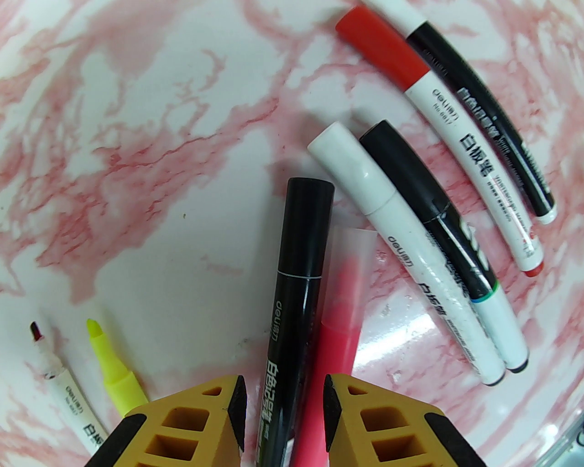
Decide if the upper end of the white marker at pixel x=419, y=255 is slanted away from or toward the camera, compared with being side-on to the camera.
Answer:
toward
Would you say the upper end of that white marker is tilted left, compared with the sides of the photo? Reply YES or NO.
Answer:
YES
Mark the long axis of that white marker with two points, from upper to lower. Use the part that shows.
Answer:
x=322, y=131 and x=496, y=383
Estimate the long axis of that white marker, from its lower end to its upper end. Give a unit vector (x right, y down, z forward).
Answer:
(-0.65, -0.76, -0.10)
